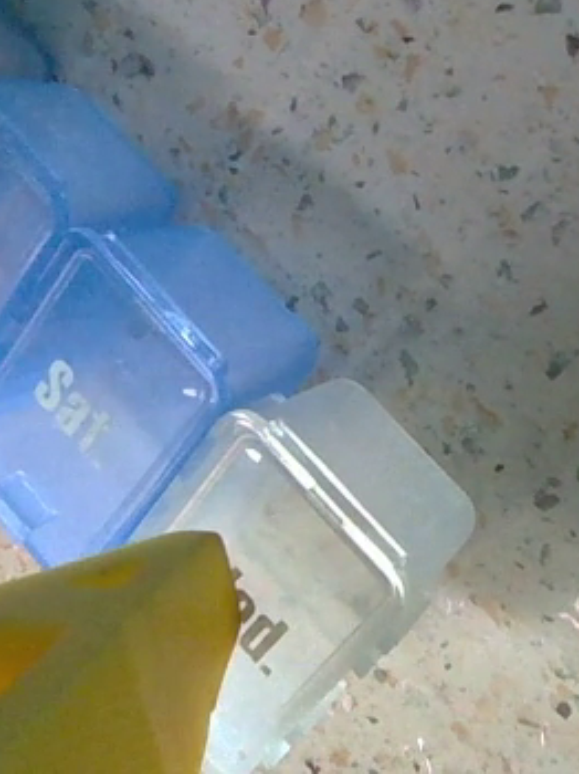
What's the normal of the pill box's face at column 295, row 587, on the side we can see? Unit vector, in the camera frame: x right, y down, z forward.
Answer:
[-0.40, 0.22, -0.89]
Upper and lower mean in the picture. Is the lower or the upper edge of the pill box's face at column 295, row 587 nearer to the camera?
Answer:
the upper edge
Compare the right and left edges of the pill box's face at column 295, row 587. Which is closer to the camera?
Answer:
the right edge
